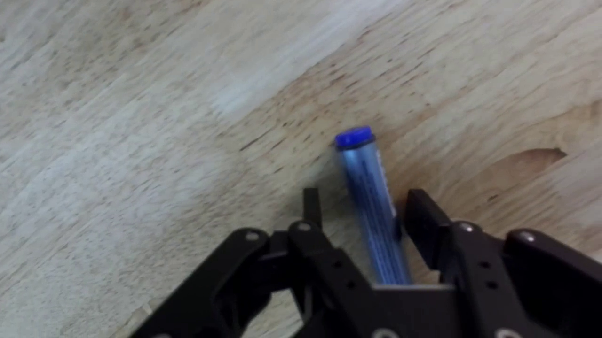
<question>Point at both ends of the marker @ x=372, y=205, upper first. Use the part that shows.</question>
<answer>x=352, y=128 and x=395, y=287</answer>
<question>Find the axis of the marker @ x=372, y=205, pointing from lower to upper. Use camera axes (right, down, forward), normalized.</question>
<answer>[-0.29, -0.95, -0.15]</answer>
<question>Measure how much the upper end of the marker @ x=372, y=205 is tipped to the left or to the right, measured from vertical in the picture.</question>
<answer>15° left</answer>
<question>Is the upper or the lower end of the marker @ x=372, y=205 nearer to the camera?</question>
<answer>upper</answer>
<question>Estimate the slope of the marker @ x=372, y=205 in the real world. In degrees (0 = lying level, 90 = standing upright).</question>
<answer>2°</answer>
